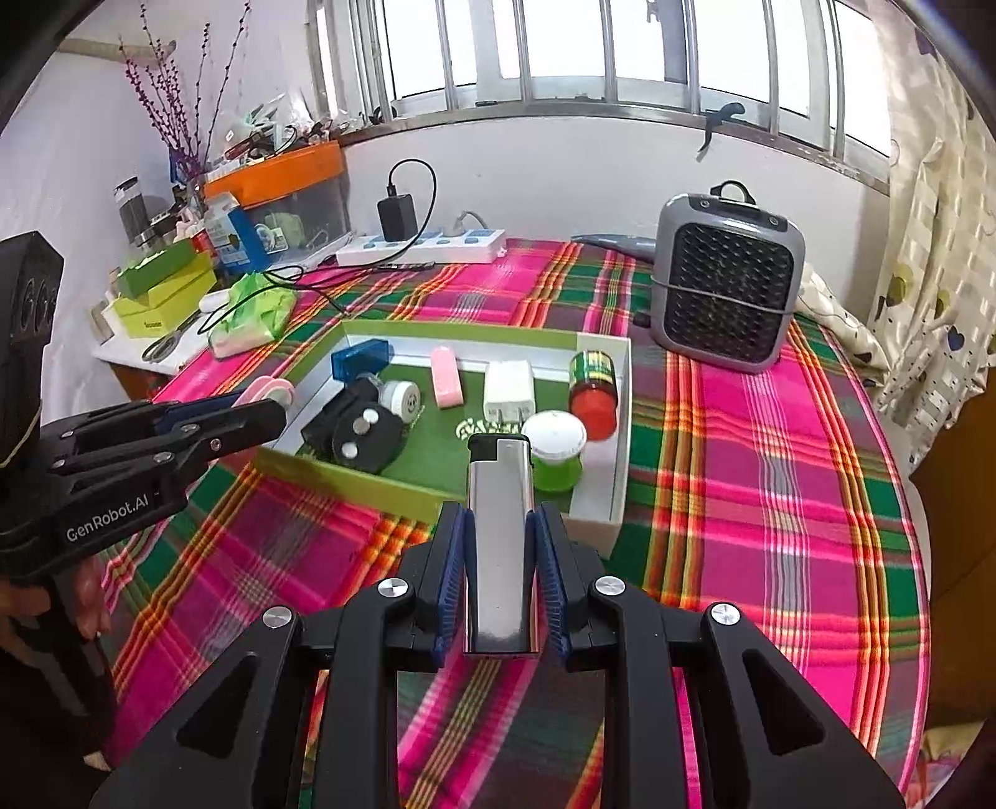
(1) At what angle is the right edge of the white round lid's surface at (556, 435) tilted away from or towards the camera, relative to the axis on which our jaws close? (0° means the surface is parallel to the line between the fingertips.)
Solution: 6 degrees towards
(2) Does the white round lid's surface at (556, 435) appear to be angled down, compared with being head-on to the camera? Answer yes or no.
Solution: No
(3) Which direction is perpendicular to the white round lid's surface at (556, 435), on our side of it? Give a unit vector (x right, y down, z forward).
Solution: [-0.09, -0.73, -0.68]
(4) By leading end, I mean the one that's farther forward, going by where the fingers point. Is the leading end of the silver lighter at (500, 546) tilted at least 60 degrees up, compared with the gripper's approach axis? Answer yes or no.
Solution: No
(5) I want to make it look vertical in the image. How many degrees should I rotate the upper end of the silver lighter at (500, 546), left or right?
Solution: Turn it 2 degrees right
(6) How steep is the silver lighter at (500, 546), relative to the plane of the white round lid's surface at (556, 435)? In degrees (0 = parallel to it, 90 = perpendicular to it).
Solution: 11 degrees
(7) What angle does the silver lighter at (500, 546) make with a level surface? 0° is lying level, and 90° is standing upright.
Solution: 12 degrees
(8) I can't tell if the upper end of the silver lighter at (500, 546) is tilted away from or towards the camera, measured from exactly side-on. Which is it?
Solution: Away
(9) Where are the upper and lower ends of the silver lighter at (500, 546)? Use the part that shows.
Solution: (497, 434) and (503, 657)
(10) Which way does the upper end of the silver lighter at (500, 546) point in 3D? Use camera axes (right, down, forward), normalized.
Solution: [-0.02, -0.81, 0.58]
